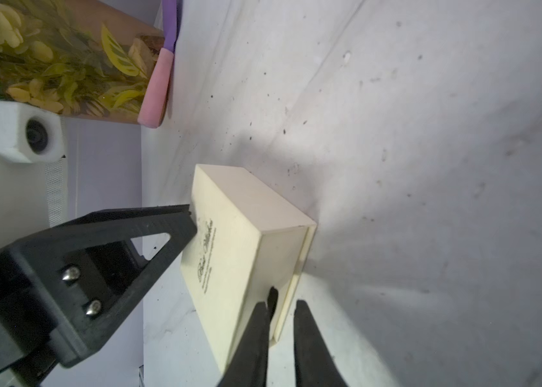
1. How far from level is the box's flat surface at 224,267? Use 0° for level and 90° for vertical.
2 deg
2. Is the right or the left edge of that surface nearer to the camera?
right
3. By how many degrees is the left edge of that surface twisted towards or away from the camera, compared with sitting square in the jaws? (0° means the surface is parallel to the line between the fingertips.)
away by 48 deg
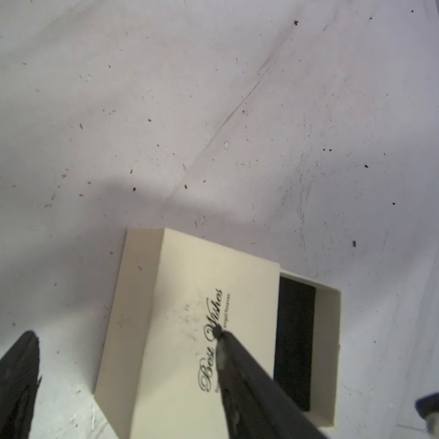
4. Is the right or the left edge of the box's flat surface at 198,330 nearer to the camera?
left
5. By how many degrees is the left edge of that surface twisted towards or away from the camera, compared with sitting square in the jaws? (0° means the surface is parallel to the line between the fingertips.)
towards by 27 deg
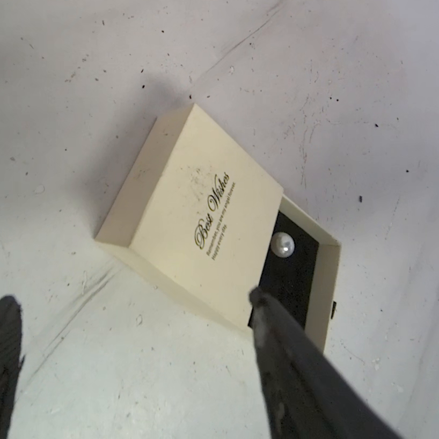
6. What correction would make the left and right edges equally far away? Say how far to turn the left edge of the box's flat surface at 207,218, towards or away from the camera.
turn it away from the camera by 41 deg
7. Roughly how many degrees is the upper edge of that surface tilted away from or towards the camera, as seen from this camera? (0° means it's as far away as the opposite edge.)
away by 1 deg
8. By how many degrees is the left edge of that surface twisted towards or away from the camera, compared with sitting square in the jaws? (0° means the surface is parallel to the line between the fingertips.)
towards by 31 deg
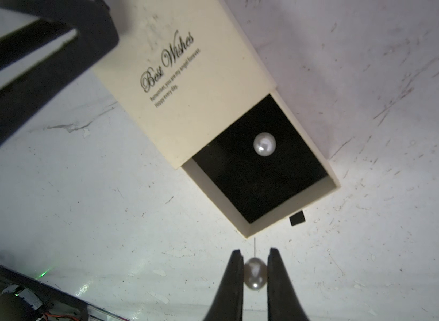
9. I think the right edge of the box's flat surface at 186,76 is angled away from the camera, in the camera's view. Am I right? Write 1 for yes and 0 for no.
0
